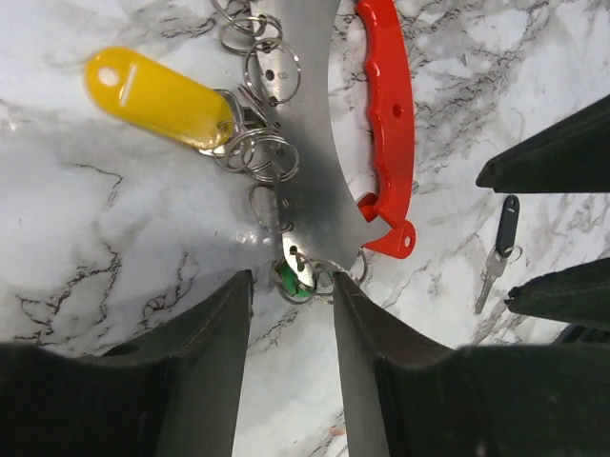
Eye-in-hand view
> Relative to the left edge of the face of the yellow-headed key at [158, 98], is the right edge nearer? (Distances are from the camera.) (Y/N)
N
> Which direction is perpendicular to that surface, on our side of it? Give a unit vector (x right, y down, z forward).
(0.52, 0.08, -0.85)
